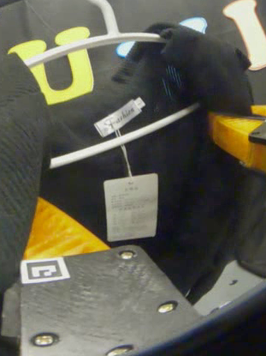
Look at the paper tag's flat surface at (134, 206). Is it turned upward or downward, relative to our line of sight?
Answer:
Down
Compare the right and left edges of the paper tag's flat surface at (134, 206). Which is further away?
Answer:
Right
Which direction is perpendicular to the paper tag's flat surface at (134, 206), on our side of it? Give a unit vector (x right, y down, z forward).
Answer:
(0.26, 0.30, -0.92)
